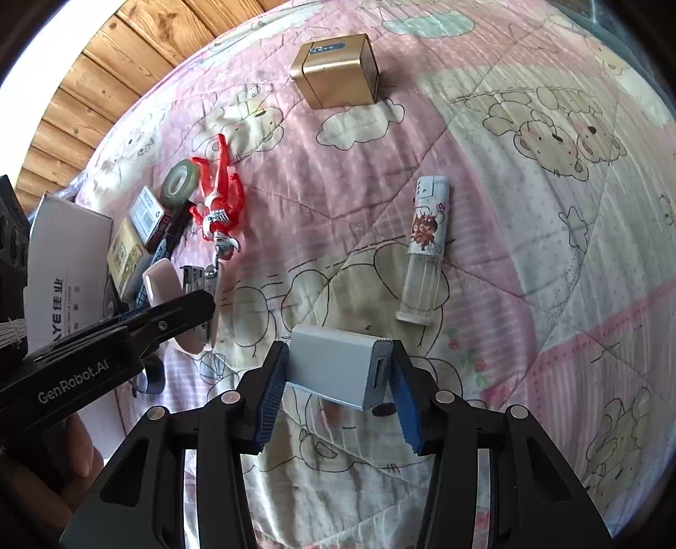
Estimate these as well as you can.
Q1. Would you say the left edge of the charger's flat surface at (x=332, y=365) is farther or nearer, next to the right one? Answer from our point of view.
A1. farther

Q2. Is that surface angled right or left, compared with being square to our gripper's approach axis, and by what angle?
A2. left by 35°

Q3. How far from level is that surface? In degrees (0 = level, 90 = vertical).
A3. 15°

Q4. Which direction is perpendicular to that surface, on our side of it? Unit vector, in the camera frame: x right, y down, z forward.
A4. x=-0.51, y=-0.22, z=-0.83

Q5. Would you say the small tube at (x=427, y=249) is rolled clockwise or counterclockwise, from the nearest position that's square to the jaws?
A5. clockwise

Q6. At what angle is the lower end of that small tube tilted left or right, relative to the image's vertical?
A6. left by 8°

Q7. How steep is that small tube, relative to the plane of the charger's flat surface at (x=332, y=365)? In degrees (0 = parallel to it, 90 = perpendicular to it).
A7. 8°

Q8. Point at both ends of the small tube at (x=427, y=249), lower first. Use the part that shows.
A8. (x=414, y=323) and (x=434, y=175)

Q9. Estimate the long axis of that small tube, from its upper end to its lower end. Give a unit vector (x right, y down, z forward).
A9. x=-0.16, y=0.99, z=0.01

